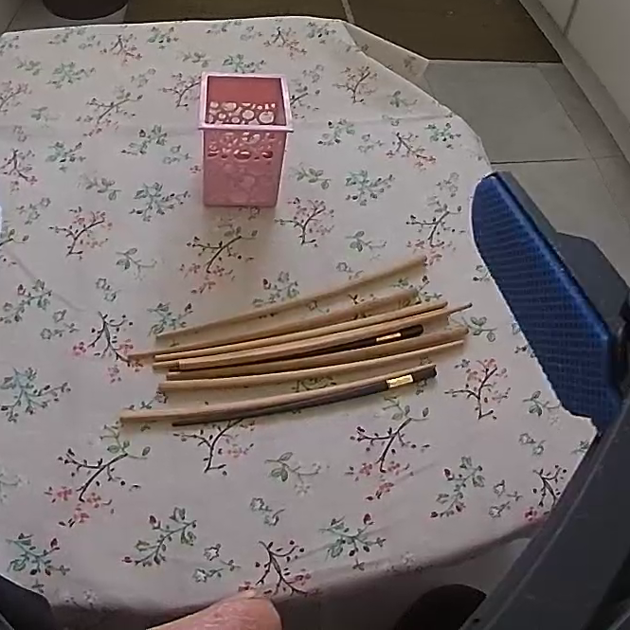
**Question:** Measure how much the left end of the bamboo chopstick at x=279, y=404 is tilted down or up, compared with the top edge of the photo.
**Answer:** Down by 9°

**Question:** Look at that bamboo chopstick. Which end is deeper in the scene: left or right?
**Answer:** The right end

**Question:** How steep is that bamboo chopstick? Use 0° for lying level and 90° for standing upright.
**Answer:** 0°

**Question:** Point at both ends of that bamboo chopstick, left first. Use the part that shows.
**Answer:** x=119, y=419 and x=435, y=370

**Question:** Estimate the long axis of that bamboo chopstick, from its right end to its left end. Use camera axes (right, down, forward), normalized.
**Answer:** (-0.95, 0.15, -0.26)

